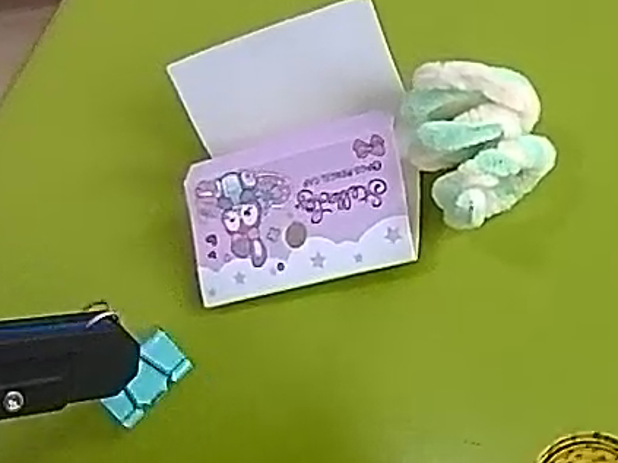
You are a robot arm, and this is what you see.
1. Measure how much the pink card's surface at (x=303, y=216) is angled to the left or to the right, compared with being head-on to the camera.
to the left by 27 deg
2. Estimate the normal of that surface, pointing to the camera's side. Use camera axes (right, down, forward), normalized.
[-0.46, -0.03, -0.89]
